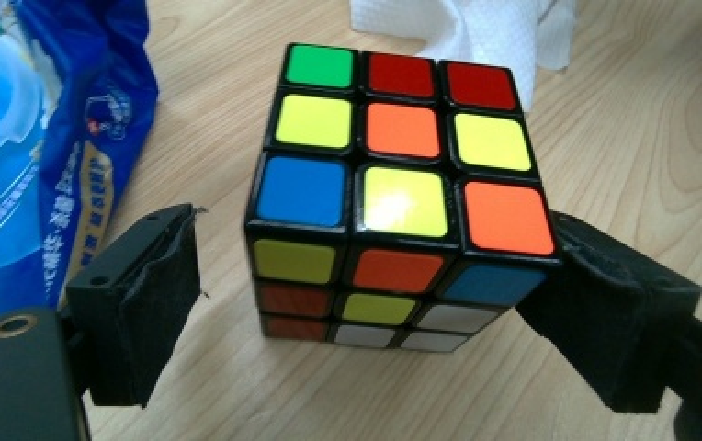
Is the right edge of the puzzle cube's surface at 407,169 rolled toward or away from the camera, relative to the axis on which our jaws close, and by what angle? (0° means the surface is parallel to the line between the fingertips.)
away from the camera by 5°
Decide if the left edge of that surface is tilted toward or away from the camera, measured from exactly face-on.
toward the camera
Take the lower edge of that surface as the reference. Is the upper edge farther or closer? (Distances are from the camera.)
farther
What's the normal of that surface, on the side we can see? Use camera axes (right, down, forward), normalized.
(0.17, -0.50, -0.85)
